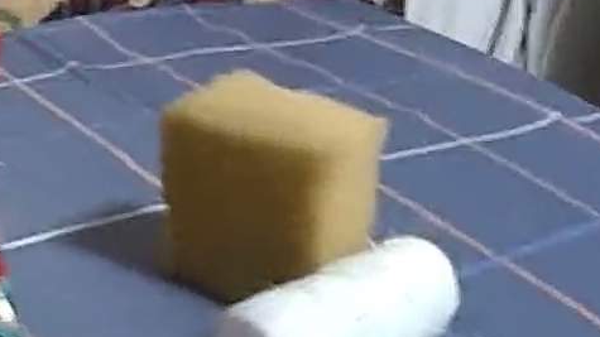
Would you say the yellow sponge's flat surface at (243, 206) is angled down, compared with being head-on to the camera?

yes

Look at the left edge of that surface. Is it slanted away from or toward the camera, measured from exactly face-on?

away from the camera

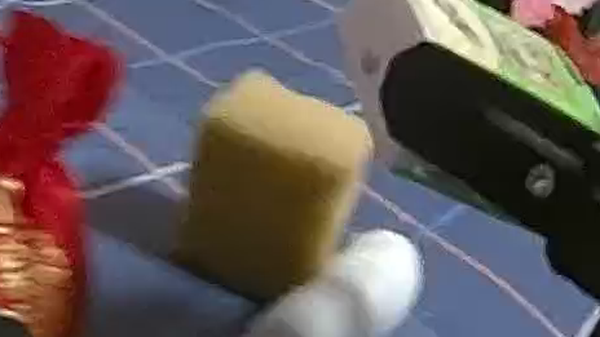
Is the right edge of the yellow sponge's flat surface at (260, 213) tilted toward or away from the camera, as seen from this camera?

toward the camera

